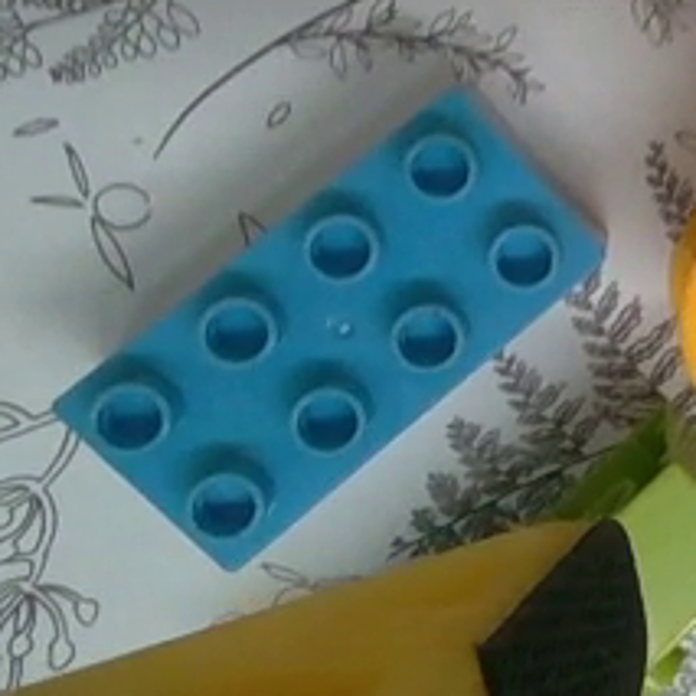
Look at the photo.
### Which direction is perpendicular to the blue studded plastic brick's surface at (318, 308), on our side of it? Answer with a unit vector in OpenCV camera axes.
[-0.18, 0.20, -0.96]

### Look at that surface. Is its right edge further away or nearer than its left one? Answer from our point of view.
nearer

